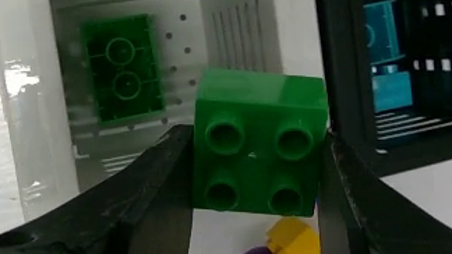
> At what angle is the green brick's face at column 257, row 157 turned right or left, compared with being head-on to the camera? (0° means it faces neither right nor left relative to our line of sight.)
Left by 2°.
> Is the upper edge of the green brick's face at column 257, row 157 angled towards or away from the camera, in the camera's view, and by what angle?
Towards by 28°.
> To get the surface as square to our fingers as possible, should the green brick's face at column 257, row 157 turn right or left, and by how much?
Turn it left by 1°.
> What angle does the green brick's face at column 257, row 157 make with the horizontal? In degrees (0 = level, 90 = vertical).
29°.
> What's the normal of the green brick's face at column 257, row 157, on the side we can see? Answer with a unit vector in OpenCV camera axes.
(-0.08, 0.42, -0.90)
